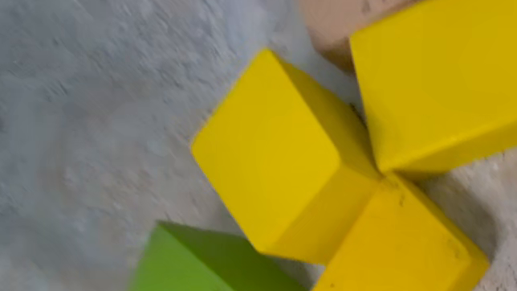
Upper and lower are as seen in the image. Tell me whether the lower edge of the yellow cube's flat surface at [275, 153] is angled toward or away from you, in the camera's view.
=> Toward
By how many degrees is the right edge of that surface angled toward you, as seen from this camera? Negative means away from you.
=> 35
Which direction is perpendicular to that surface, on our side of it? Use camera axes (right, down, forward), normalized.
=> (-0.59, -0.18, -0.79)
